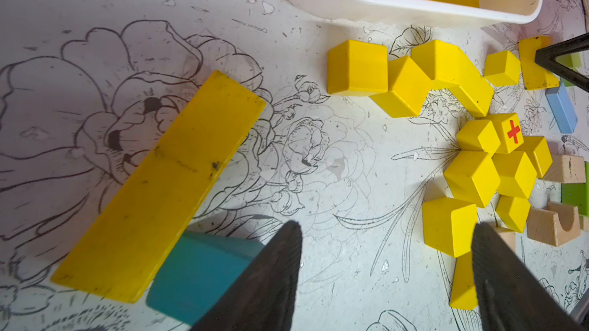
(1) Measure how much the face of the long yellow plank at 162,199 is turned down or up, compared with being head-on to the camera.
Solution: down by 8°
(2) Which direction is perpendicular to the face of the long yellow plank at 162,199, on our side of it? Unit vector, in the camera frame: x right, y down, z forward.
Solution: (0.27, 0.08, -0.96)
